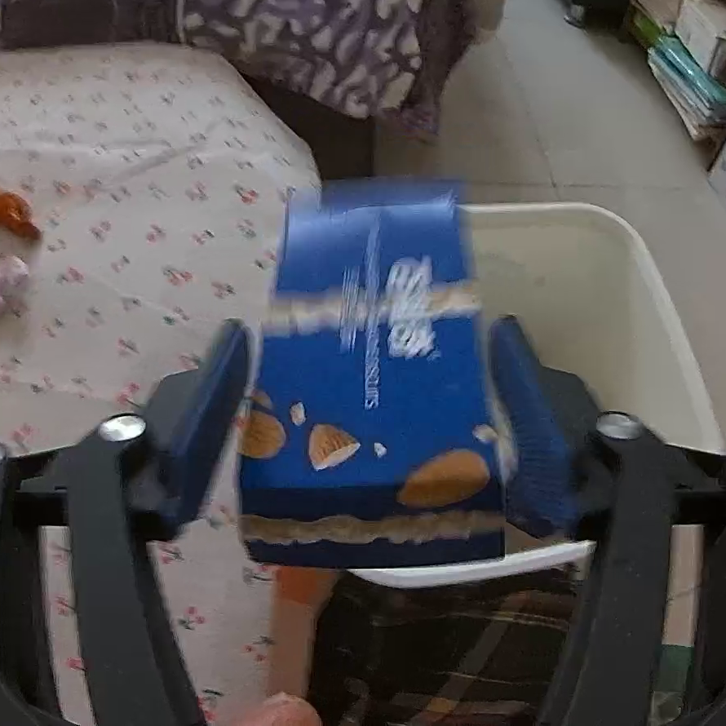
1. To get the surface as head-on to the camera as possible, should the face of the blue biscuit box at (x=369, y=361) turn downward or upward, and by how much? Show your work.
Normal (right, down, forward): (-0.12, -0.42, -0.90)
Result: turn it 25° downward
